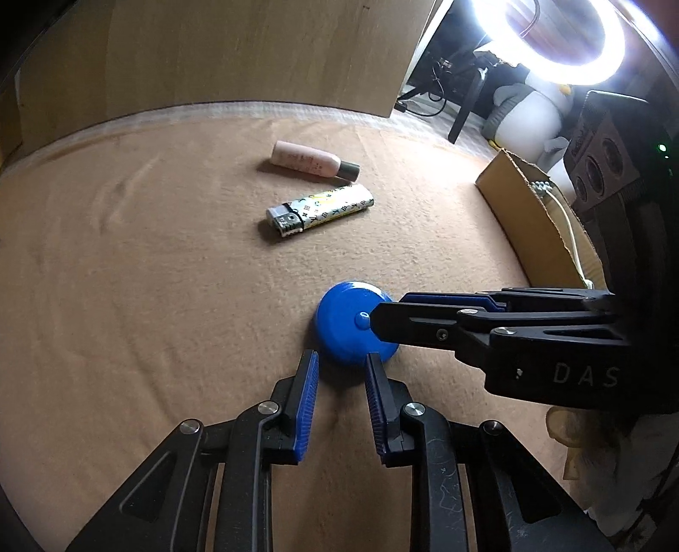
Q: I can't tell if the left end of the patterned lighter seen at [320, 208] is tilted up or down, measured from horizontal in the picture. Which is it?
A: Down
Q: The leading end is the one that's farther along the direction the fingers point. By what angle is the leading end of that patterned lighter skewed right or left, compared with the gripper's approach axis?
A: 53° right
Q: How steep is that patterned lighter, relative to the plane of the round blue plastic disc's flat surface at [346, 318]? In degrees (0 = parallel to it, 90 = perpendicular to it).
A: 7°
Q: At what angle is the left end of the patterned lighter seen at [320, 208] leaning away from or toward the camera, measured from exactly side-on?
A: 34° toward
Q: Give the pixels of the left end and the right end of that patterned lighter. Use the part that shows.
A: [269, 226] and [371, 192]
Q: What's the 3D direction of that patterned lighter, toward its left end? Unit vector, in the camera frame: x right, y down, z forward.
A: (-0.77, 0.40, -0.50)
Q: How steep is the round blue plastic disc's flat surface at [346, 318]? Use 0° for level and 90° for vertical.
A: 8°
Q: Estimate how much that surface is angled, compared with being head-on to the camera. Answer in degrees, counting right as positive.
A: 12
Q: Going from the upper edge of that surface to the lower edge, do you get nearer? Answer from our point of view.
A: Yes
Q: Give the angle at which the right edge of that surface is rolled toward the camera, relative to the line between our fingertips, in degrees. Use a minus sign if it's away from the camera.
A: -9
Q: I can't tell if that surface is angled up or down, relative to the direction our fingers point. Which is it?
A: Up
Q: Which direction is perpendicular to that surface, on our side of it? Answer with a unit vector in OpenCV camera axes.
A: (0.17, -0.45, -0.88)
